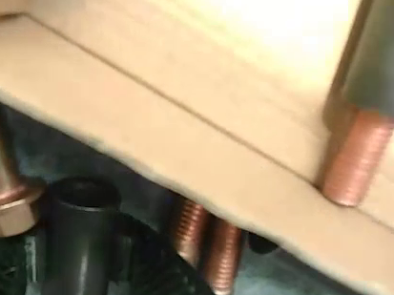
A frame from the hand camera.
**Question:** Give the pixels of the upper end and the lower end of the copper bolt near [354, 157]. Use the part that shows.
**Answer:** [370, 110] and [339, 204]

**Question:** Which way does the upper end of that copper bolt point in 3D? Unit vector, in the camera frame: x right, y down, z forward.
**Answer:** [0.21, -0.95, -0.25]

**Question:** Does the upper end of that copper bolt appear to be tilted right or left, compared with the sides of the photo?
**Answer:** right

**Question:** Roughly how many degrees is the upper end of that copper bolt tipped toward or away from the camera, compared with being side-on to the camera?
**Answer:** toward by 11°

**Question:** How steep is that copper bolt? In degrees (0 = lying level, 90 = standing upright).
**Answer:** 5°

